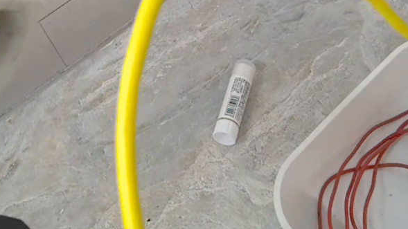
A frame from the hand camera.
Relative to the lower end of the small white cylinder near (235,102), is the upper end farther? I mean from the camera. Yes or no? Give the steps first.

Ends: upper (247,59); lower (222,144)
Axis, lower to upper (right, down, forward): [0.29, -0.82, 0.49]
Result: Yes.

